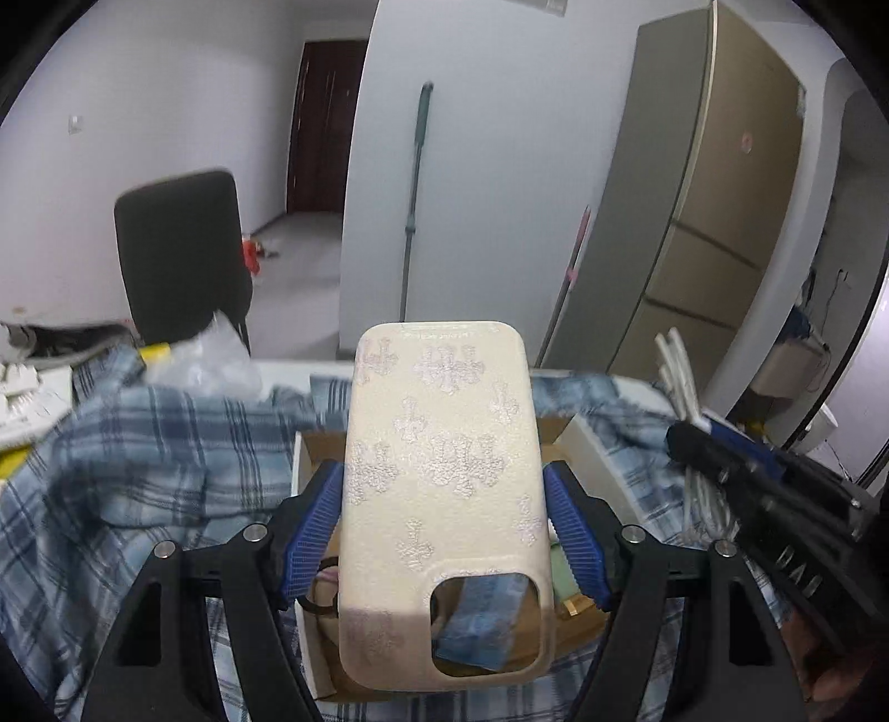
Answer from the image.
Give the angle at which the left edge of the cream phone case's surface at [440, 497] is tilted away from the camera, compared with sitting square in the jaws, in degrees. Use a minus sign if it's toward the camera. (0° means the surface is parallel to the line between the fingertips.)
0
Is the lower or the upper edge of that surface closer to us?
Lower
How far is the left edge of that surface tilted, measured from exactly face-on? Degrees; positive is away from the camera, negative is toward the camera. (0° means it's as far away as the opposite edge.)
-1
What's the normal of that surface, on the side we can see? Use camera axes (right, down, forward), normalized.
(0.02, -0.57, -0.82)
